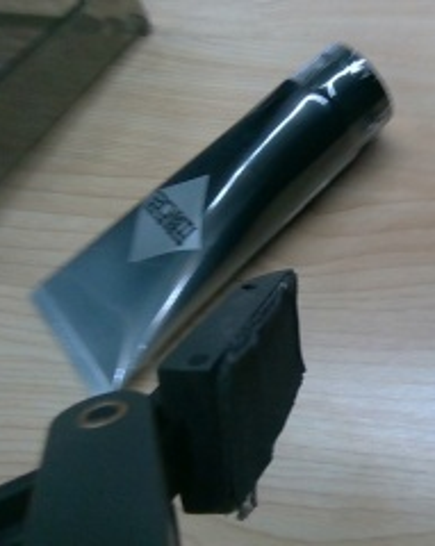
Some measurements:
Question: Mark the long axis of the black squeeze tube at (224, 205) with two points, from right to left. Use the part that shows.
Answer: (372, 69) and (53, 363)

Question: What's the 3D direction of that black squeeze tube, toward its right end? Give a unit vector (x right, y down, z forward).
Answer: (0.69, -0.72, -0.07)

